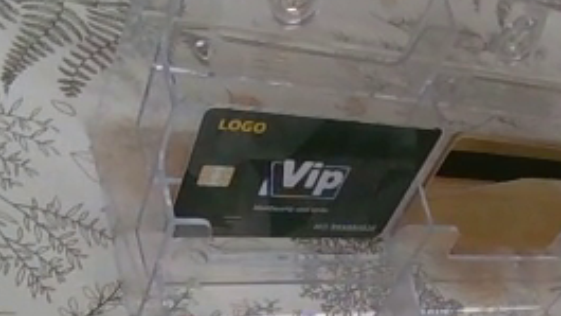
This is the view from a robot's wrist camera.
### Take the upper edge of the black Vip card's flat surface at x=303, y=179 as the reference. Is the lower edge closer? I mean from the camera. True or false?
false

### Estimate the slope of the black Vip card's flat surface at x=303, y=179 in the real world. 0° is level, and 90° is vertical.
79°

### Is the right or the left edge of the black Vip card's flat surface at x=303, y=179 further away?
right

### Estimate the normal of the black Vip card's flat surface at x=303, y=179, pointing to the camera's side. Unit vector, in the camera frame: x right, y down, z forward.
x=0.30, y=0.66, z=-0.69

